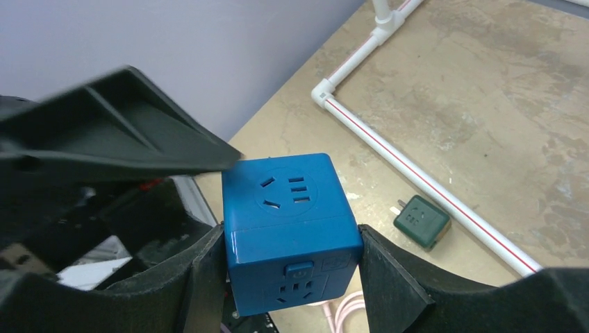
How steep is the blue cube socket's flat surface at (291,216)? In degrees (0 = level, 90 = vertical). 35°
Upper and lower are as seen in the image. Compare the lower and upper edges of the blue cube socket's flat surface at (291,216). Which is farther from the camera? the upper edge
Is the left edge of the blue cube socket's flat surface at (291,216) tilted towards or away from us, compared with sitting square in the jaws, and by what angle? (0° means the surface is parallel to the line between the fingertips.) 2° towards us
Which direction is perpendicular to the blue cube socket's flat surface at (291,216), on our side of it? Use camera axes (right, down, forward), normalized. (0.03, -0.70, -0.72)
